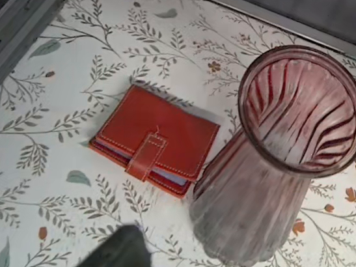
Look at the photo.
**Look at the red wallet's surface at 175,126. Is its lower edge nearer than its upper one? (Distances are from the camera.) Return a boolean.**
true

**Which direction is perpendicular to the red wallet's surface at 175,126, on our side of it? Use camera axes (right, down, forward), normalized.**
x=0.11, y=-0.47, z=-0.88

